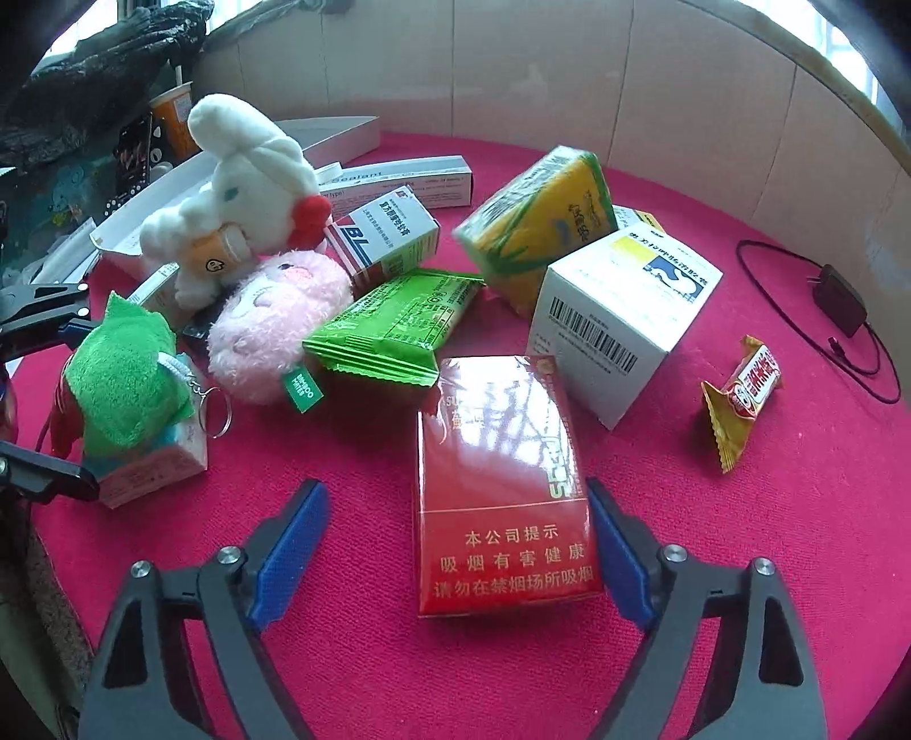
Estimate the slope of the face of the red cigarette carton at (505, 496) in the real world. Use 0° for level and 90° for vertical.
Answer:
2 degrees
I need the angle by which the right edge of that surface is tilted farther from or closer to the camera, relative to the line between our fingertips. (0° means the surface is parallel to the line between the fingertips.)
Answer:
2 degrees closer to the camera
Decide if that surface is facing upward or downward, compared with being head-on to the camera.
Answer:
upward
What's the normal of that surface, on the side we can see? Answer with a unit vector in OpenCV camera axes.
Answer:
[-0.01, -0.59, -0.81]
